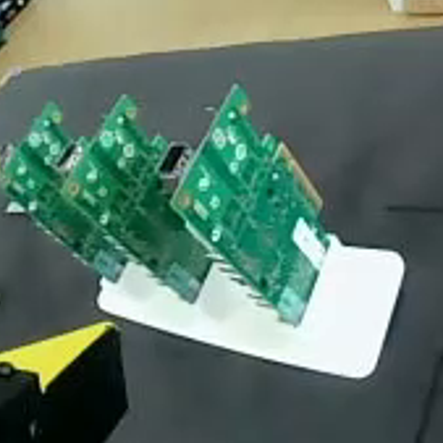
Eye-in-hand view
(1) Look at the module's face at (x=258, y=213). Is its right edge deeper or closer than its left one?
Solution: deeper
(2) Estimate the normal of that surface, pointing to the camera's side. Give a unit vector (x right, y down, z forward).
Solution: (0.77, 0.11, -0.63)
